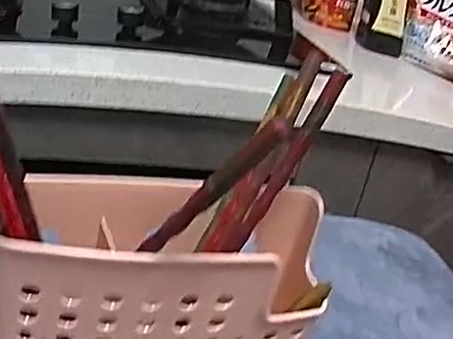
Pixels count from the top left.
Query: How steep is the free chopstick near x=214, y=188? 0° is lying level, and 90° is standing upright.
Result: 61 deg
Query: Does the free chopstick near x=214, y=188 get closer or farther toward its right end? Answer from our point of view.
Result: Closer
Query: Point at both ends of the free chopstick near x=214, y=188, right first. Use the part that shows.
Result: x=286, y=121 and x=141, y=254
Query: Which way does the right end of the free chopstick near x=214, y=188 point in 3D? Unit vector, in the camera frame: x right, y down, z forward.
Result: [0.66, -0.59, -0.46]
